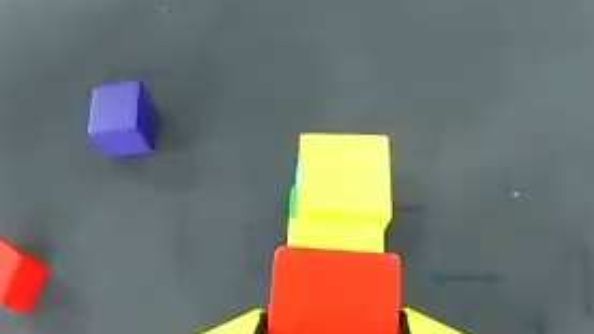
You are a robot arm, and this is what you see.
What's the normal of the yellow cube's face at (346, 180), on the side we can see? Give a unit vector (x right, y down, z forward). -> (-0.05, -0.38, -0.92)
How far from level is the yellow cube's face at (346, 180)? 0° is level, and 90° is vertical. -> 0 deg
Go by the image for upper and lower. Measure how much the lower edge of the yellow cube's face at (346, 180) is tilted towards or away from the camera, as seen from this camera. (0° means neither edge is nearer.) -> 20 deg towards
